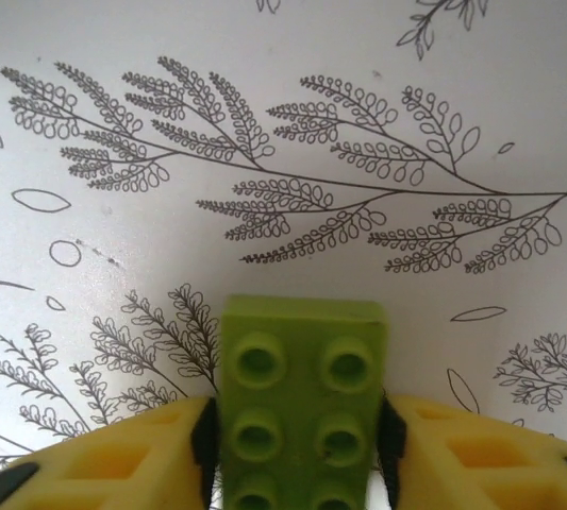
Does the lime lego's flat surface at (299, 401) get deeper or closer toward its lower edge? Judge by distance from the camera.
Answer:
Deeper.
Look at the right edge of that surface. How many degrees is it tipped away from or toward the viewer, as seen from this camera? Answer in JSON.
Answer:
{"direction": "toward", "degrees": 1}
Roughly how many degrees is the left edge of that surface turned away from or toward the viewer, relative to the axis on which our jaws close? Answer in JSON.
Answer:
{"direction": "away", "degrees": 2}
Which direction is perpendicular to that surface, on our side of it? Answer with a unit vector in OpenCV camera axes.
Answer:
[-0.04, 0.29, -0.96]
